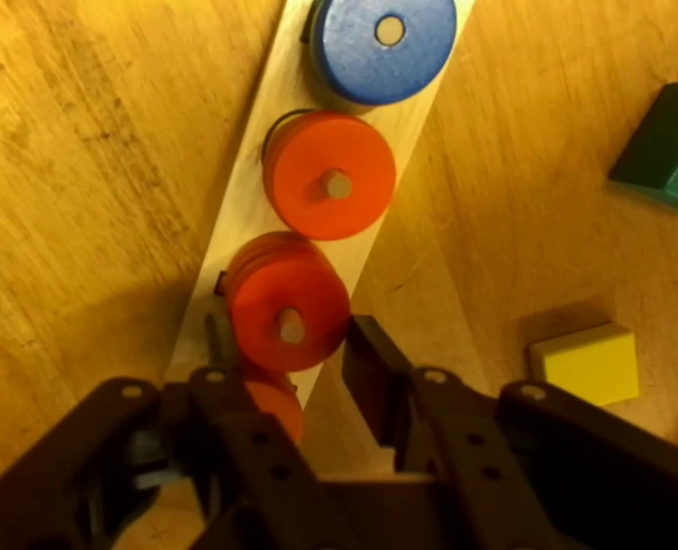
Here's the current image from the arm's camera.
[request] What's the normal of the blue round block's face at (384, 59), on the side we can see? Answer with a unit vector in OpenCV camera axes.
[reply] x=0.21, y=0.35, z=-0.92
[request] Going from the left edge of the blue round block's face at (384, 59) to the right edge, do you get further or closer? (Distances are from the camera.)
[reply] Further.
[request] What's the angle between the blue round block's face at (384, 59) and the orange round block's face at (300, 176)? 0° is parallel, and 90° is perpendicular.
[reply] 4 degrees.
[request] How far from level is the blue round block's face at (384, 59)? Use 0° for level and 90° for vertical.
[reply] 2 degrees.
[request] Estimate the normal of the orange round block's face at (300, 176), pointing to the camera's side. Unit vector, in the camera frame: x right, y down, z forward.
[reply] x=0.16, y=0.32, z=-0.94
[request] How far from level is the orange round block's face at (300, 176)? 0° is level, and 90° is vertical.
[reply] 4 degrees.
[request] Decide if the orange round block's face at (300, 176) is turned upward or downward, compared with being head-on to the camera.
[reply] Downward.
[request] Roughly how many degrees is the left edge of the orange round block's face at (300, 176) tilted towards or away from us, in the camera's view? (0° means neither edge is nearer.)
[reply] 6 degrees towards us.
